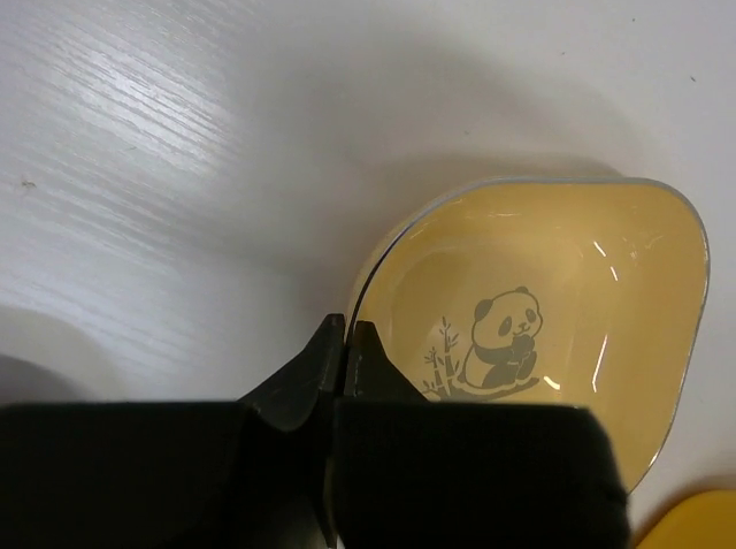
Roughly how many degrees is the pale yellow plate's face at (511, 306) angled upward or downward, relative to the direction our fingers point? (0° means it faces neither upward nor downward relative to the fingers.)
upward by 34 degrees

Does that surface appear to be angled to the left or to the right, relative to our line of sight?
to the right

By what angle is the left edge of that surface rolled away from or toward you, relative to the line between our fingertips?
toward me by 13 degrees

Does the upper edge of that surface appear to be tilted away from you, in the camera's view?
no

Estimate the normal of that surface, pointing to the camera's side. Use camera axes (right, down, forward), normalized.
x=0.21, y=0.27, z=-0.94

